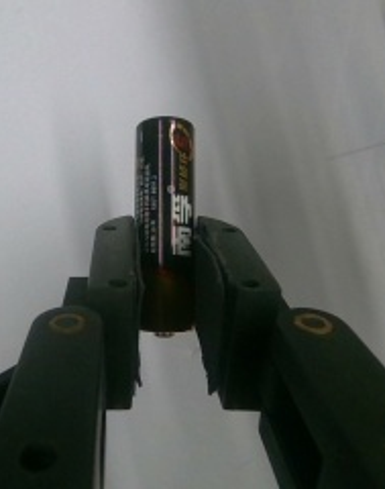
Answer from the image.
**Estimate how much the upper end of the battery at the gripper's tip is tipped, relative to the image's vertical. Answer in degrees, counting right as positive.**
-1

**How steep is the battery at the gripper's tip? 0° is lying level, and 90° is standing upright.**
2 deg.

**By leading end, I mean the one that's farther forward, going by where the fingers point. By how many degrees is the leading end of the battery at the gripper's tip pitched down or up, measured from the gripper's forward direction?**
67 deg up.

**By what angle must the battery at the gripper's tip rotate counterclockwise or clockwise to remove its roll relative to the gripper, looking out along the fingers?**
Turn it 1 deg clockwise.

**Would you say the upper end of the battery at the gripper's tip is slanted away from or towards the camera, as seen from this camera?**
Away.

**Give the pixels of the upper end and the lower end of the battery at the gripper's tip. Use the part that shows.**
<164, 116> and <167, 333>

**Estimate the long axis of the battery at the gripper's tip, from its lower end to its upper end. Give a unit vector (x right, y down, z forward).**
x=-0.02, y=-1.00, z=0.09

